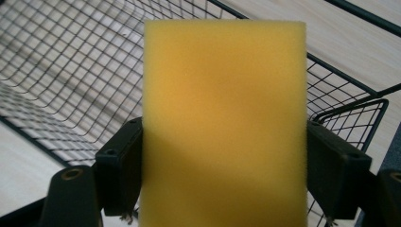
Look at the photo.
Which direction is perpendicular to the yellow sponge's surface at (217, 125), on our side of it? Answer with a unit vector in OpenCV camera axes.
[0.00, -0.01, -1.00]
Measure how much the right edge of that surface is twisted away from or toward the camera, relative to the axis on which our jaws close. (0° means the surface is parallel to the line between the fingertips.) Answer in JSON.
{"direction": "none", "degrees": 0}
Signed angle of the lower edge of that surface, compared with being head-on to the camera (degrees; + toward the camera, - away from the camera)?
-3
